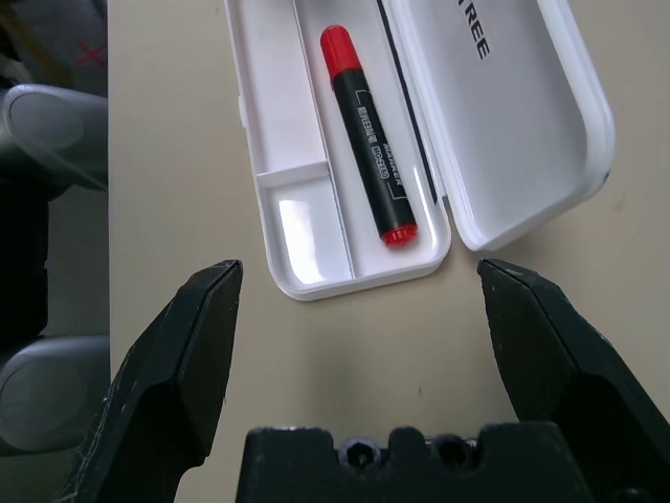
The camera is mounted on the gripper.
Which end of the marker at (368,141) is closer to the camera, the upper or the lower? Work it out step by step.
Ends: upper (330,26); lower (403,245)
Axis, lower to upper (right, down, forward): x=-0.27, y=-0.93, z=0.25
Result: lower
